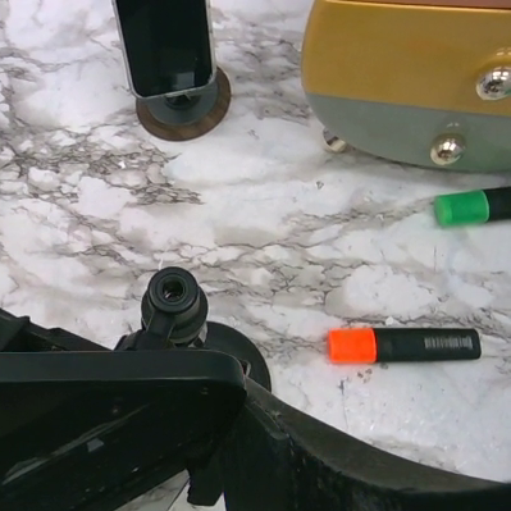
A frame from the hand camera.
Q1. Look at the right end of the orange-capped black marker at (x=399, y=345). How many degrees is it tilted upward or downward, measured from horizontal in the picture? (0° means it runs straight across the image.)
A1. Down by 1 degree

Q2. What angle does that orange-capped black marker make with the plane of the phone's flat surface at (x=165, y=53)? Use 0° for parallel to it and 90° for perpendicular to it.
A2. 1 degree

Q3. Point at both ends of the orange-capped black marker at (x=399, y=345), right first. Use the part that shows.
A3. (x=480, y=346) and (x=328, y=345)

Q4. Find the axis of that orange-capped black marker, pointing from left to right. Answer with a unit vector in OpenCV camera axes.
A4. [1.00, -0.01, 0.06]

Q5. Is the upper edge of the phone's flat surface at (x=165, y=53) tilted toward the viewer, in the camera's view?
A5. Yes

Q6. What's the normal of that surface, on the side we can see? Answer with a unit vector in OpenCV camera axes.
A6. [0.08, 0.59, -0.80]

